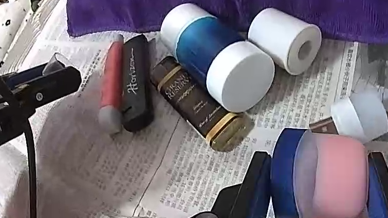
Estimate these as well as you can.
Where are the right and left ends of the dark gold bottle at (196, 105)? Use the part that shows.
(238, 144) and (156, 64)

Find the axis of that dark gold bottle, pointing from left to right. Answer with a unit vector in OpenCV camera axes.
[0.55, 0.53, -0.64]

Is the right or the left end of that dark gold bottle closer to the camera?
Right

